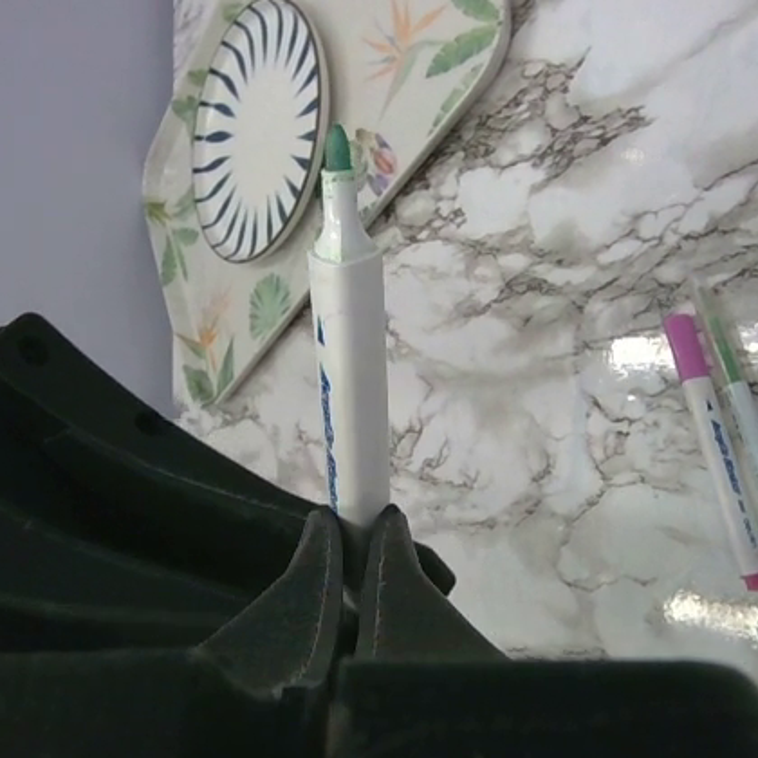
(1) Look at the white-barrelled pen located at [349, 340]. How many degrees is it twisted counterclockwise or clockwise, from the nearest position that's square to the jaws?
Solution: 2° counterclockwise
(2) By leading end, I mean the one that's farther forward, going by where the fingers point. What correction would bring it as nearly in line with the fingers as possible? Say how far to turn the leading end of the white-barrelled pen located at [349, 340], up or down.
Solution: turn it 66° down
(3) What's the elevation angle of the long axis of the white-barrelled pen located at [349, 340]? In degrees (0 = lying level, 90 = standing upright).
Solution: 17°
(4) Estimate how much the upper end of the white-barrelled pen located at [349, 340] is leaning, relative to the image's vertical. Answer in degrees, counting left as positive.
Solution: 4
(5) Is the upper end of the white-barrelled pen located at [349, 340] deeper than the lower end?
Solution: no
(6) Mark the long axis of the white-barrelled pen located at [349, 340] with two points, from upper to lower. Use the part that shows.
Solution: [333, 125] and [365, 539]
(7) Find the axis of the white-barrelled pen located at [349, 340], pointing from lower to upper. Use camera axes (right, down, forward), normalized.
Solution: (-0.06, -0.93, -0.36)
